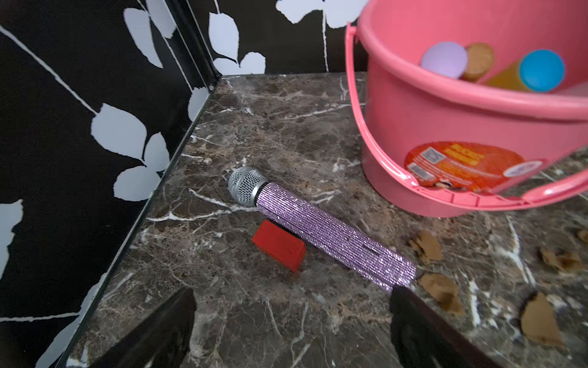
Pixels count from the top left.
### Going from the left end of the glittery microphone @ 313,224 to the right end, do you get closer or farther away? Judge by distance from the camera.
closer

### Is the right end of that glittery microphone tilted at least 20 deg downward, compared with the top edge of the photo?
yes

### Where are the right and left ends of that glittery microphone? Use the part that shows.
411,284 and 231,174

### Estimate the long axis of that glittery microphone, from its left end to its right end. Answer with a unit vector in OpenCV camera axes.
[0.84, 0.43, -0.33]

